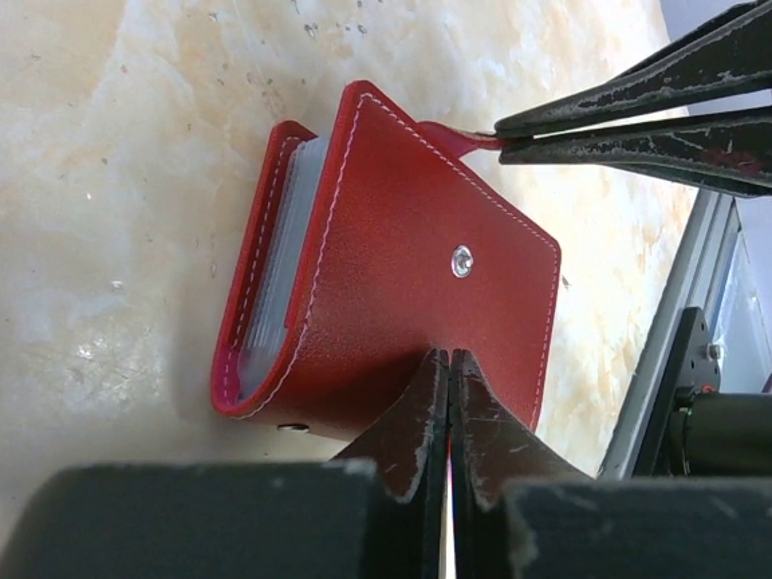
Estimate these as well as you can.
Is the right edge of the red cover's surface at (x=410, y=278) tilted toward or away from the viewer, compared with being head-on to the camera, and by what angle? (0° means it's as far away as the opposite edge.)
47° away
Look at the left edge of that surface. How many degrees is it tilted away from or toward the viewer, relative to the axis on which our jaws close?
51° toward
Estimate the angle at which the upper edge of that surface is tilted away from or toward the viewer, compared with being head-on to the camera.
3° away
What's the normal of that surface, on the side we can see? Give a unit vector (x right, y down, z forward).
x=0.70, y=-0.02, z=-0.71
